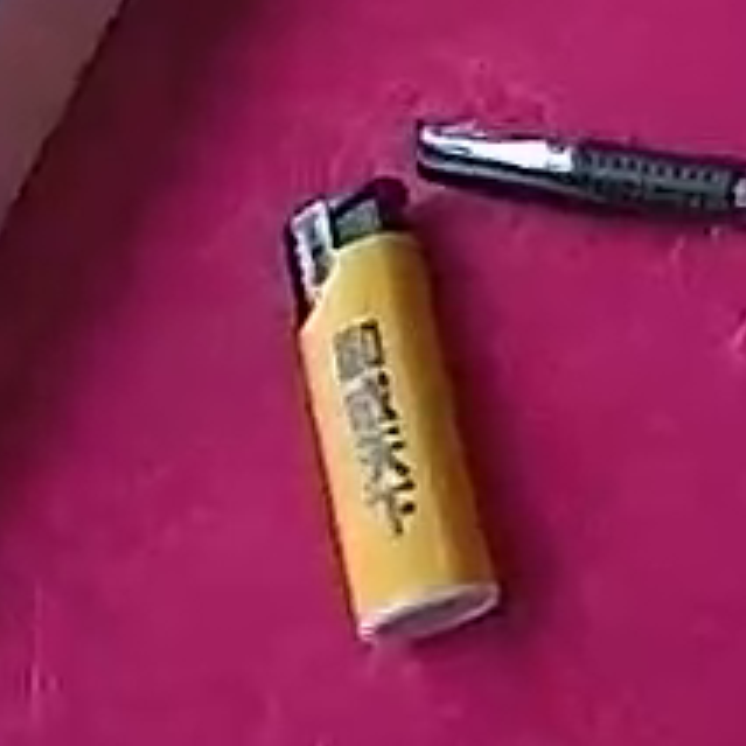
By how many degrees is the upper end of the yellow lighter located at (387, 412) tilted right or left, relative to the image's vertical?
12° left.
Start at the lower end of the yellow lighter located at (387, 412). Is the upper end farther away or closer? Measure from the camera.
Farther away.
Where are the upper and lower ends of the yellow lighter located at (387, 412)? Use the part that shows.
(341, 186) and (436, 637)
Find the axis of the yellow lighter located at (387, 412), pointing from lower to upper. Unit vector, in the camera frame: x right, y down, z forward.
x=-0.16, y=-0.86, z=0.49
